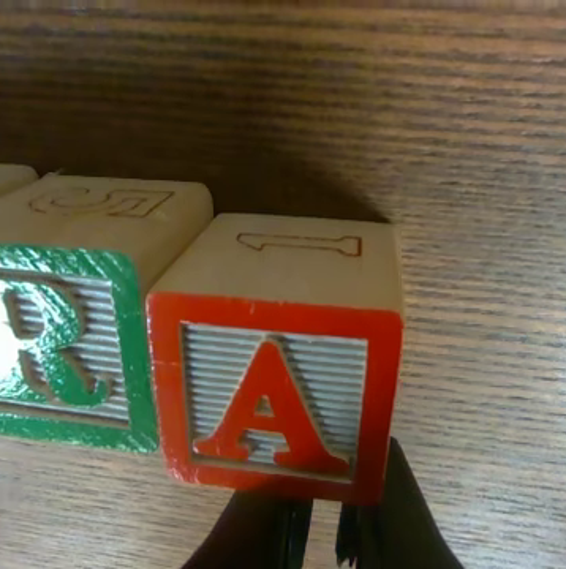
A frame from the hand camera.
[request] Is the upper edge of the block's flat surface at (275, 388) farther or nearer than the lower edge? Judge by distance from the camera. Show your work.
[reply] Normal (right, down, forward): x=-0.15, y=0.40, z=-0.90
Result: Nearer
